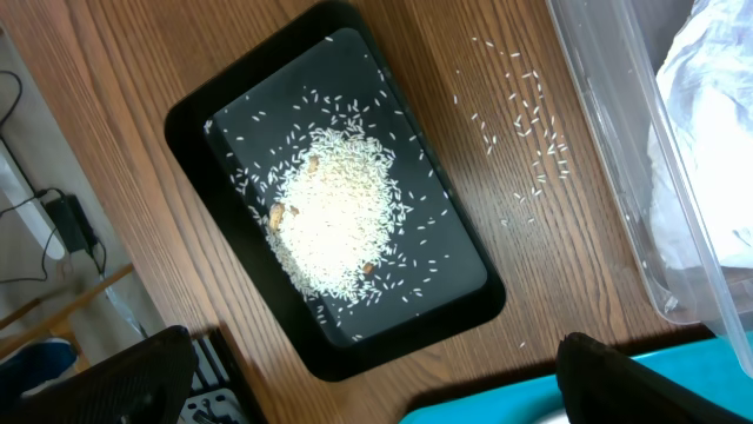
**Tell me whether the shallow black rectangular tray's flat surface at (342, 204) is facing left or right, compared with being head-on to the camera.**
left

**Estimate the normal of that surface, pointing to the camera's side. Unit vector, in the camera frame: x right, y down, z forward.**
(-0.16, 0.23, -0.96)

